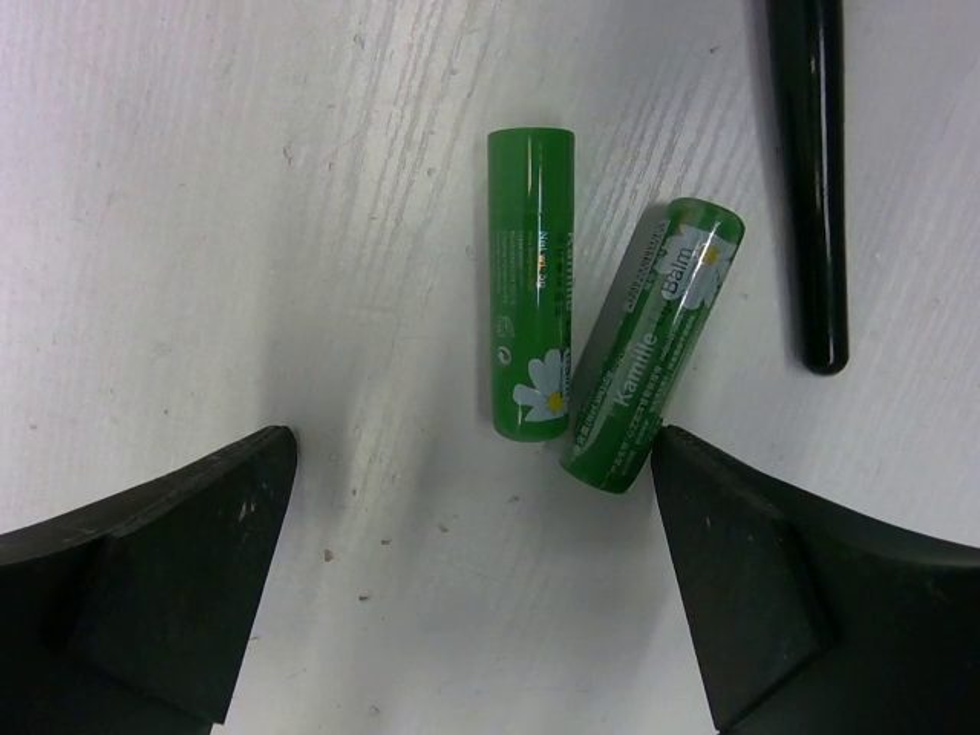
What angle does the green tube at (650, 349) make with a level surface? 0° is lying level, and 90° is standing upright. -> 1°
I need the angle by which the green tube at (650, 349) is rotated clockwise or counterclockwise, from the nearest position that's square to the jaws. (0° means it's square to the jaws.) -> clockwise by 27°
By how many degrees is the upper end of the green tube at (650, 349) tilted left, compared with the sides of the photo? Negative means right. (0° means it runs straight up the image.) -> -23
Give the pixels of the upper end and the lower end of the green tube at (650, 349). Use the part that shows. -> (712, 204) and (590, 484)
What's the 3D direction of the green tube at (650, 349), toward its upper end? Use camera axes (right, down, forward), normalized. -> [0.36, -0.92, -0.17]
